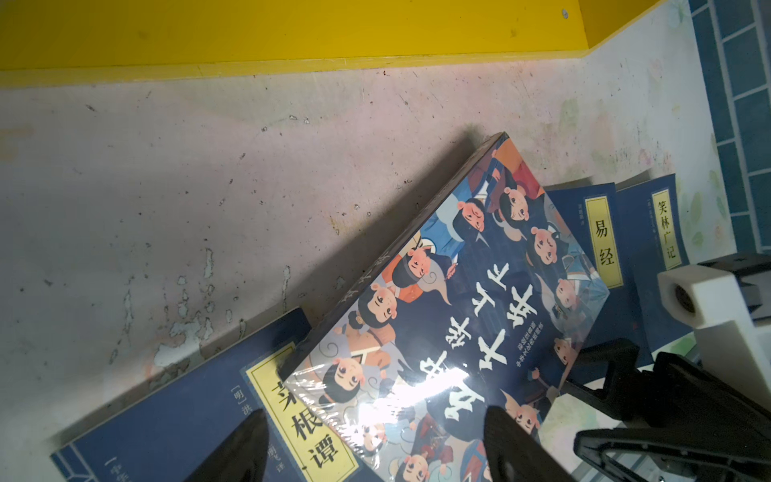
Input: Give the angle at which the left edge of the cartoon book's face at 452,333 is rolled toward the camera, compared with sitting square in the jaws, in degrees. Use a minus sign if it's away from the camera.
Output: 22
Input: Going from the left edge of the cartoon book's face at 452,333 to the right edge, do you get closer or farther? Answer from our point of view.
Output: farther
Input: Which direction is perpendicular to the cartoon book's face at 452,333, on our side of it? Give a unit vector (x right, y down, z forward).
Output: [0.41, -0.13, -0.90]
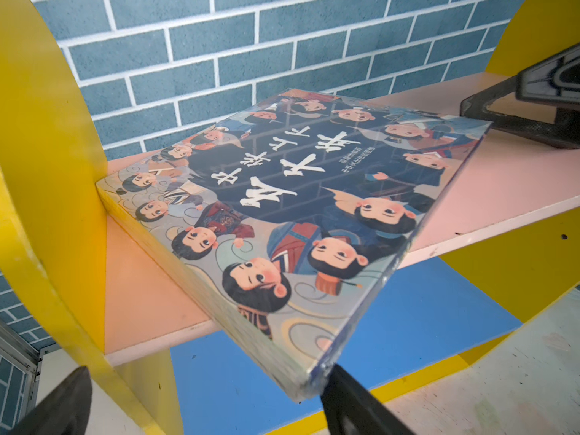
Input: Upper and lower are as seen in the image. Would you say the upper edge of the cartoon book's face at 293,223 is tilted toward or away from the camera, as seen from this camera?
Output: away from the camera
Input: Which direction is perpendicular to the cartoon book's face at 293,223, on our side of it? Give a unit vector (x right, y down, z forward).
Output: [0.05, -0.78, -0.62]
